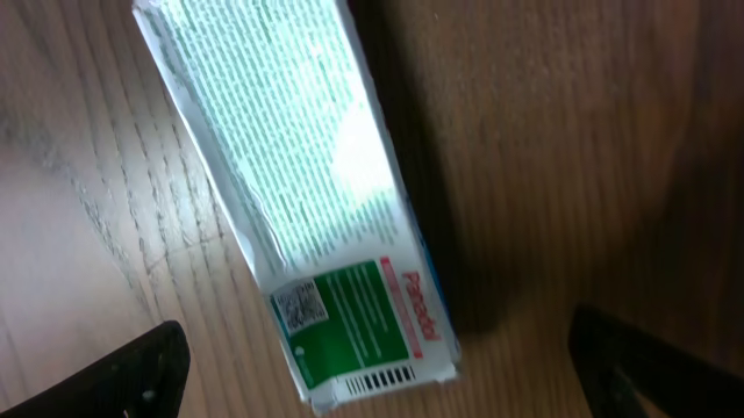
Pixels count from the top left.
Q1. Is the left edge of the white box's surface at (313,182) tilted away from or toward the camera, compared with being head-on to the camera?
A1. away from the camera

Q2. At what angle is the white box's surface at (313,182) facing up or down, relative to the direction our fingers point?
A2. 9° up

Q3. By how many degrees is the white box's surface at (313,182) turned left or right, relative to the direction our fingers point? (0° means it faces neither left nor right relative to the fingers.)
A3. 4° left

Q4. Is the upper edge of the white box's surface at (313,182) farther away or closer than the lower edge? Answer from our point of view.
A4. closer

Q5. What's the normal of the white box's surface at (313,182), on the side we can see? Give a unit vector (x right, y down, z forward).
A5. [-0.08, 0.26, -0.96]

